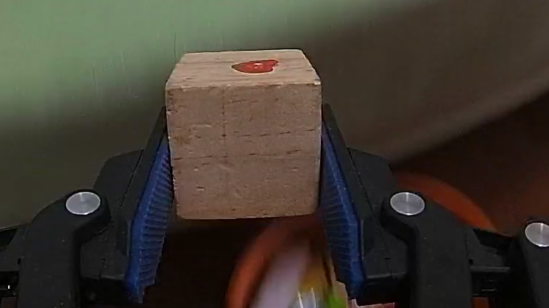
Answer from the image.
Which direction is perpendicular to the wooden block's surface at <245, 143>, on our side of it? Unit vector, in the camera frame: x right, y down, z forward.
(0.02, 0.29, -0.96)
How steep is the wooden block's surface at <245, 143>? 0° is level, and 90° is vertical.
35 degrees
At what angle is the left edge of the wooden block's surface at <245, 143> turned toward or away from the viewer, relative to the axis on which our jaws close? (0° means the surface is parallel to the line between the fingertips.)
3 degrees away
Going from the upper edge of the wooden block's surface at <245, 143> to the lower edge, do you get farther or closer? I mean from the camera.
farther
